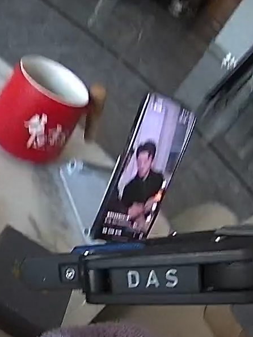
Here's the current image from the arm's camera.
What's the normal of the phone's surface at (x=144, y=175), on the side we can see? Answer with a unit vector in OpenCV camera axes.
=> x=0.55, y=0.38, z=-0.74
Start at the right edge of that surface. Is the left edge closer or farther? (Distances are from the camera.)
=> Closer
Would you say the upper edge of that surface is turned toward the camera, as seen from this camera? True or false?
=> True
